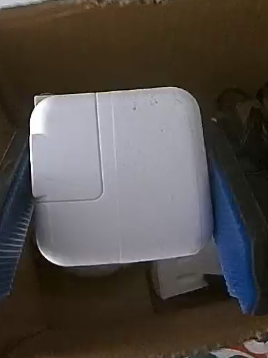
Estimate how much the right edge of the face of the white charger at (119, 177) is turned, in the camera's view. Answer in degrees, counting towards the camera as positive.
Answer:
-1
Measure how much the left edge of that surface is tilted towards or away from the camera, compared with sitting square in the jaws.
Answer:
0°
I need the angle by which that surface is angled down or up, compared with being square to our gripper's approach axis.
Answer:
Up by 38°
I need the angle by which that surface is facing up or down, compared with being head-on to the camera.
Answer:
Up by 3°
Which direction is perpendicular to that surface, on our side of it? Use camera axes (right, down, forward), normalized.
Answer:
(0.04, -0.05, -1.00)
